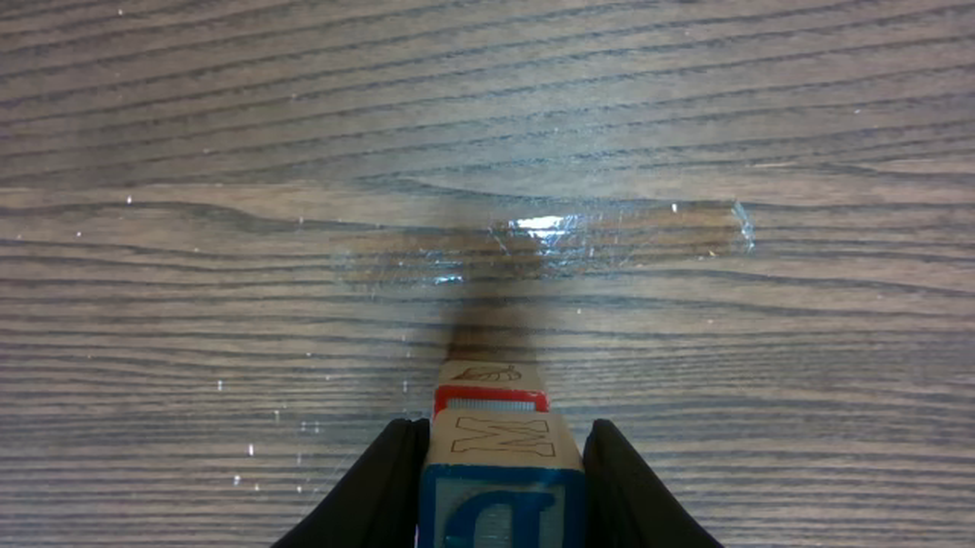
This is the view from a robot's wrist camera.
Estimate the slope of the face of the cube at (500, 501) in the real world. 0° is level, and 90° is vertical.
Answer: 8°.
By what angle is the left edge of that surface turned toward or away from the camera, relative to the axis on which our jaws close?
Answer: 0°.
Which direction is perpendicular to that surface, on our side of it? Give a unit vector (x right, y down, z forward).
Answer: (-0.01, -0.12, -0.99)
